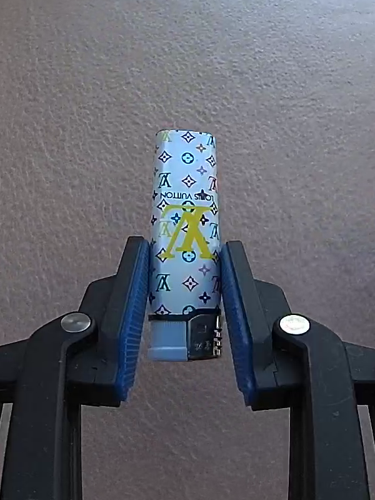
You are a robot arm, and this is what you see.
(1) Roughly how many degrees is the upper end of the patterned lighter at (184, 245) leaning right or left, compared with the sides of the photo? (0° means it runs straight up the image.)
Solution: 1 deg right
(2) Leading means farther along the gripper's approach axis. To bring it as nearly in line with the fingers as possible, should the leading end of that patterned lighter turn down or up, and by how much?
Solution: turn it 44 deg down
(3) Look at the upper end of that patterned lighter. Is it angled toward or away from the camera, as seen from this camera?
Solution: away
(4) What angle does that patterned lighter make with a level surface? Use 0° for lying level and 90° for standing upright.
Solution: 2 deg
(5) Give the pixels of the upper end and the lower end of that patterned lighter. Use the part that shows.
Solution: (185, 129) and (183, 361)
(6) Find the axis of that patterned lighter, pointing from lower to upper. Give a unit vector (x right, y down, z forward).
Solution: [0.01, -0.96, 0.27]
